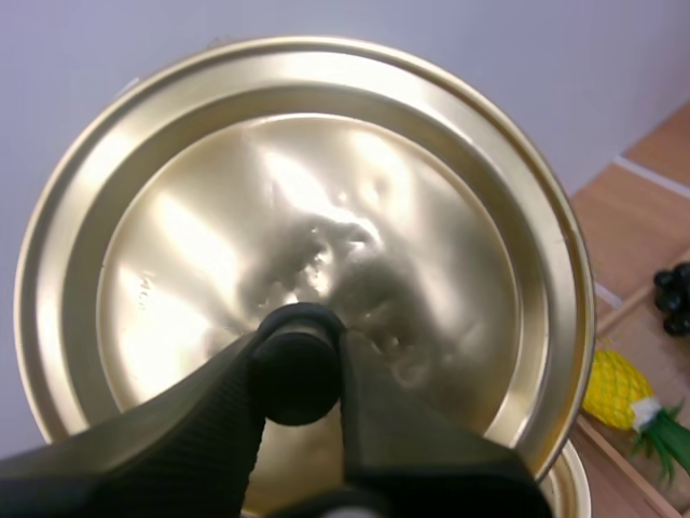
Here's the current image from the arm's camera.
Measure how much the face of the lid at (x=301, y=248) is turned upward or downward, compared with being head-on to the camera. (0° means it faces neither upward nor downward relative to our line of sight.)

Down by 1 degree.

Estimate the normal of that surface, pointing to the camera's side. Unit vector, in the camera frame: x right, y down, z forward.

x=0.01, y=0.05, z=-1.00

